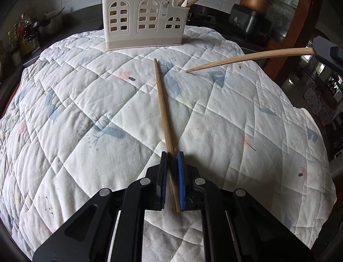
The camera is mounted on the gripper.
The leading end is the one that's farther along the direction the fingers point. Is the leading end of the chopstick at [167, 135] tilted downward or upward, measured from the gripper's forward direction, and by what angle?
Up by 41 degrees
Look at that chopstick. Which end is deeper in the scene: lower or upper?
Upper
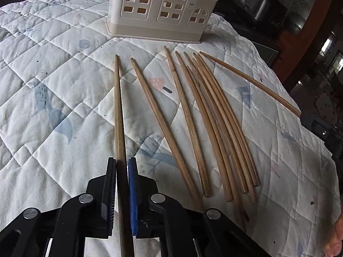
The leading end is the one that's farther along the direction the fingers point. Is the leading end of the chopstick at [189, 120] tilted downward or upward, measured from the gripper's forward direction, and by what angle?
Up by 40 degrees
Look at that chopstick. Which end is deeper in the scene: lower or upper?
Upper
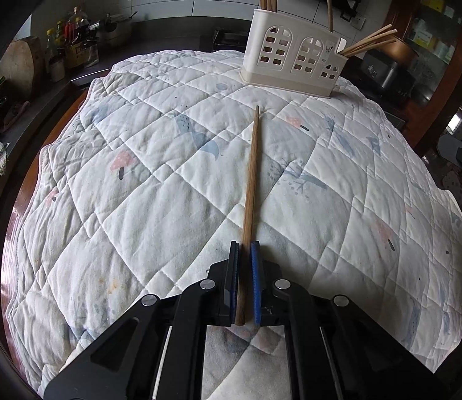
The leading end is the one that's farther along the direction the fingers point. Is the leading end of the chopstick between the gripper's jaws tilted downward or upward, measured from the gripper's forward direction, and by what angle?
Up by 40 degrees
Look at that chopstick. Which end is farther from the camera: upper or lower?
Upper
